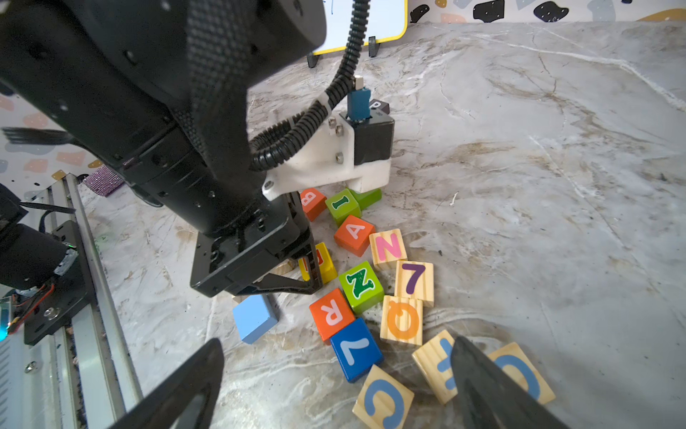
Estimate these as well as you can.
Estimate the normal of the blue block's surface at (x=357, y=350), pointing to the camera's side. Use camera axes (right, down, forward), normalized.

x=-0.24, y=-0.61, z=-0.75

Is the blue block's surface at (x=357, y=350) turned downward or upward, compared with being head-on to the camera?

Upward

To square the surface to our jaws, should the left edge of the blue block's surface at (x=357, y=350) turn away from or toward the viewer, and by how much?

Turn it 15 degrees toward the viewer

